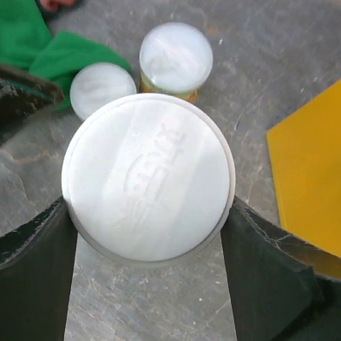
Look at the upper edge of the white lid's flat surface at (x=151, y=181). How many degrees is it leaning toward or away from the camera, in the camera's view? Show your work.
Normal (right, down, forward): [0.05, -0.03, -1.00]
Result: 0 deg
